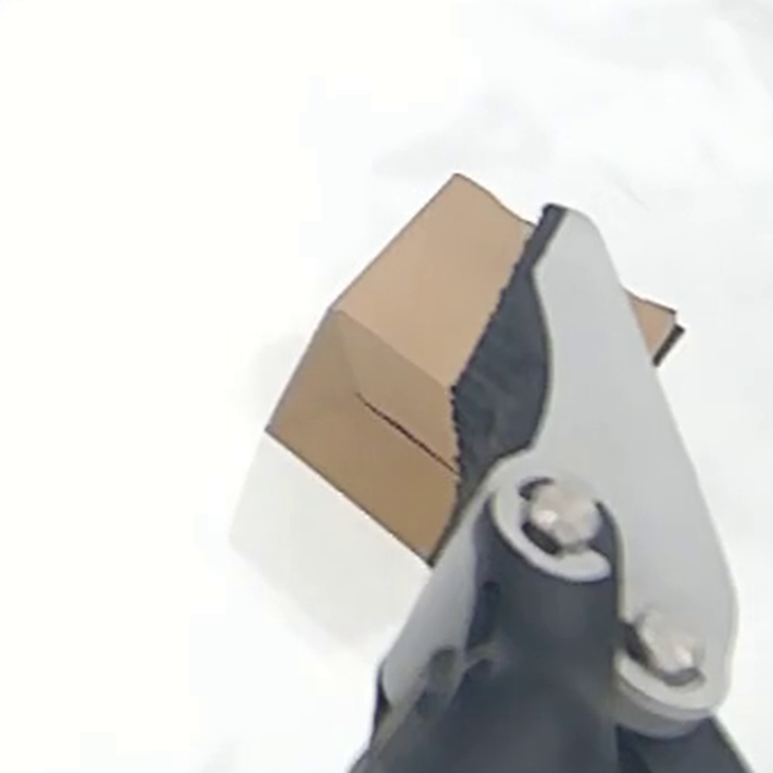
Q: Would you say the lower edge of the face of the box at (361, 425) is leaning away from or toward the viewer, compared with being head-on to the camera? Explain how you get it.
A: Normal (right, down, forward): (-0.49, 0.62, -0.61)
Result: Away.
